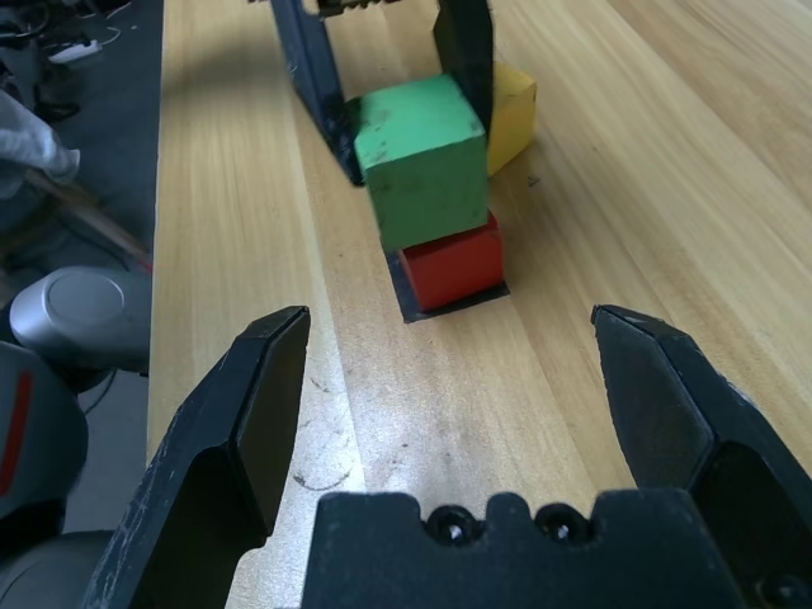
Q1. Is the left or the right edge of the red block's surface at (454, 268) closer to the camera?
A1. Left

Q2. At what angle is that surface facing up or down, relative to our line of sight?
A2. 46 degrees down

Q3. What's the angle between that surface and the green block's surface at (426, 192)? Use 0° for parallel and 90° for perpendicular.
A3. 2 degrees

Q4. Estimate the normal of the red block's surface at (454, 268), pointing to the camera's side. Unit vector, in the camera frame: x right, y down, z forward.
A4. (0.27, 0.73, -0.63)

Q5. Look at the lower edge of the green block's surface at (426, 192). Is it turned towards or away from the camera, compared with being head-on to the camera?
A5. Away

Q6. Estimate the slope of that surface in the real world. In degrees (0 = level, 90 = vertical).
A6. 83 degrees

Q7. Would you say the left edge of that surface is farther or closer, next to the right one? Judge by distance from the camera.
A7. Closer

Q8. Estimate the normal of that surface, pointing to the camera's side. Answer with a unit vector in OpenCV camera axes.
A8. (0.23, 0.73, -0.64)

